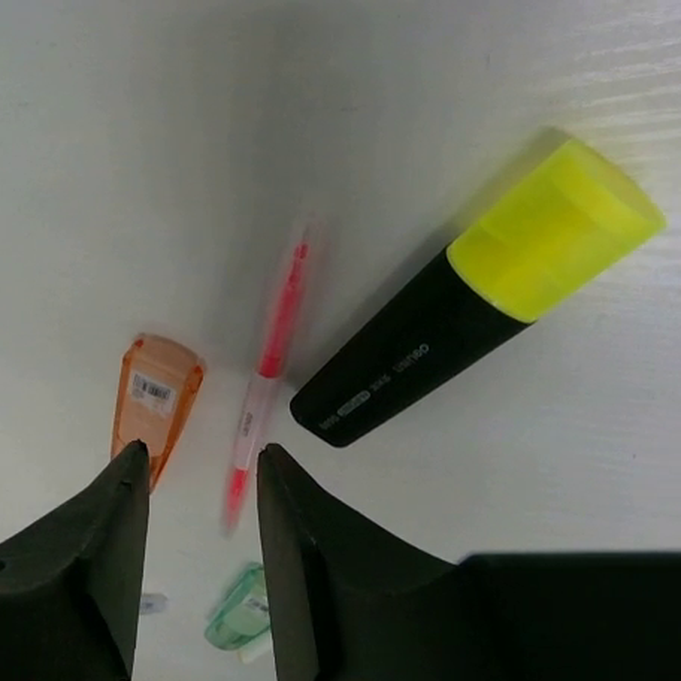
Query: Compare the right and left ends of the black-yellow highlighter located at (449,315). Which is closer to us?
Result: Right.
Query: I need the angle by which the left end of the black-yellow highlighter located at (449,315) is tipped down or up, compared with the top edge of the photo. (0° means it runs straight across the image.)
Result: 40° down.
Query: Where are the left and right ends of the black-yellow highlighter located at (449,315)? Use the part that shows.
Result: (306,432) and (622,172)
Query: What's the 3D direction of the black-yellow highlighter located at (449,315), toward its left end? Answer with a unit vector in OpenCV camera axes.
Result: (-0.57, 0.56, 0.60)
